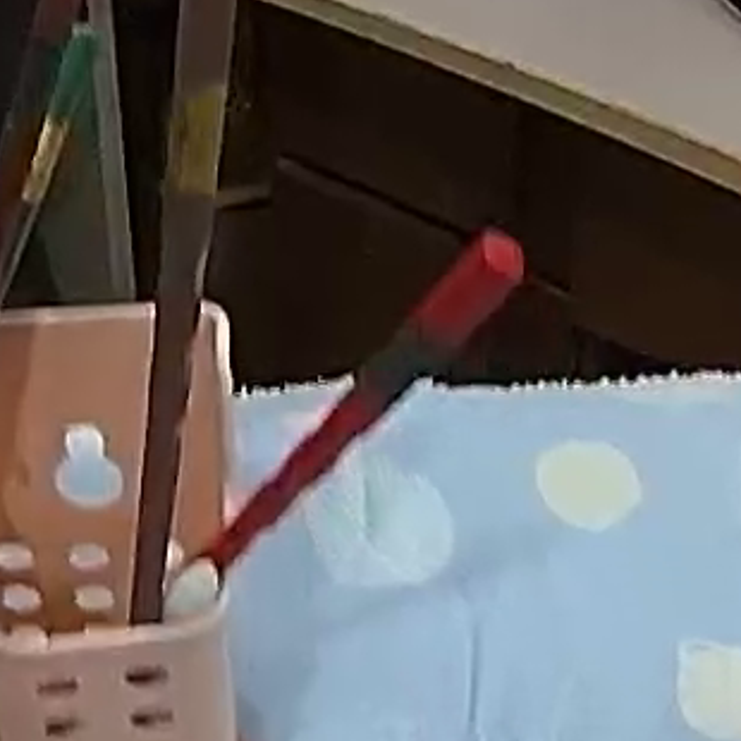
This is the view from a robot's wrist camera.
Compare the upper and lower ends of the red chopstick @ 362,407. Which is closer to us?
The upper end
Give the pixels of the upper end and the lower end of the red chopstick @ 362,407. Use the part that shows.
516,243 and 205,568
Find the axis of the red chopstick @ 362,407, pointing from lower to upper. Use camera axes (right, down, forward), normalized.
(0.49, -0.53, -0.69)
